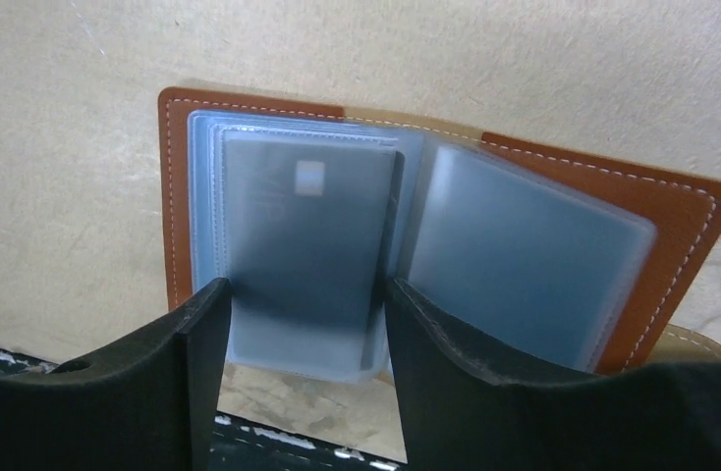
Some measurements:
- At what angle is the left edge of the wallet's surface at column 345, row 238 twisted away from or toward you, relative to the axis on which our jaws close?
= 6 degrees away
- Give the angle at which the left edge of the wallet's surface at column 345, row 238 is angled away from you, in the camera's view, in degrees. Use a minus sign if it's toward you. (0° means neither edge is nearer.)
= 2
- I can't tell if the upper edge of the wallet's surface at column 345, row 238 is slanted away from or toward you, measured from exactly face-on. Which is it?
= toward
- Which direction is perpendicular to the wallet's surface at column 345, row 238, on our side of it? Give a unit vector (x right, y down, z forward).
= [0.01, 0.33, -0.94]
